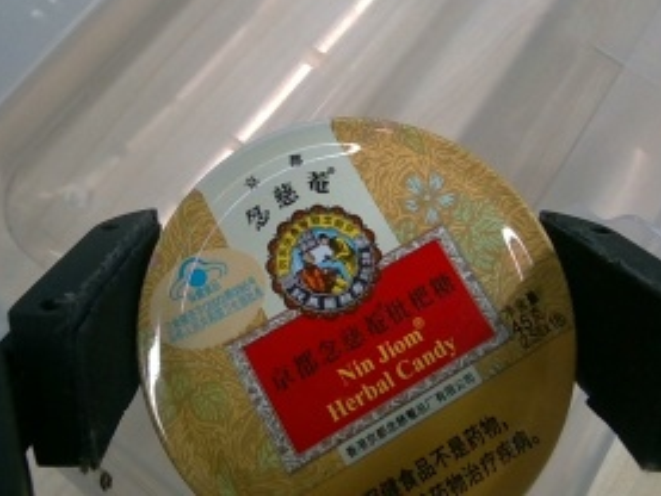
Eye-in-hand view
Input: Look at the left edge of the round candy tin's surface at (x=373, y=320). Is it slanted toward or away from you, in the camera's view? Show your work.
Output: Normal (right, down, forward): (0.09, -0.07, -0.99)
Result: toward me
